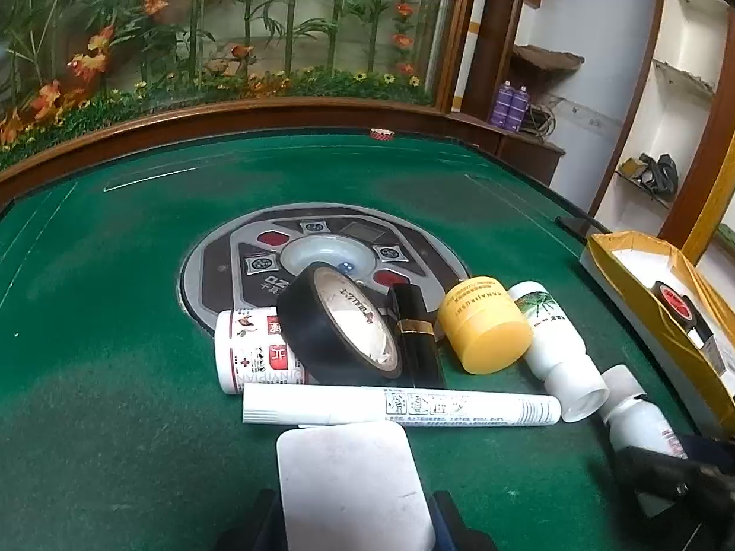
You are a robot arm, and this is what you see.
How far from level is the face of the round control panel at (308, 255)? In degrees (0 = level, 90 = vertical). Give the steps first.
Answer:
Normal (right, down, forward): [0.14, -0.83, -0.55]
Up: [0.14, -0.82, -0.55]
Result: 0 deg
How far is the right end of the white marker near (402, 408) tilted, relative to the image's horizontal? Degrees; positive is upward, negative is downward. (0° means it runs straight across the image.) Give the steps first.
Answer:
Ends: right (562, 411); left (242, 404)
Result: -1
